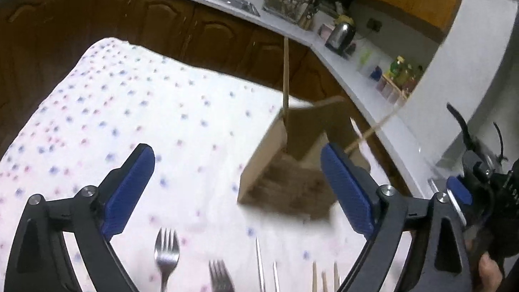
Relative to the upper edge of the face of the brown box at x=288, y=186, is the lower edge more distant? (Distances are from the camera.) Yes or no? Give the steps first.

Normal (right, down, forward): [-0.01, 0.68, -0.73]
Result: yes

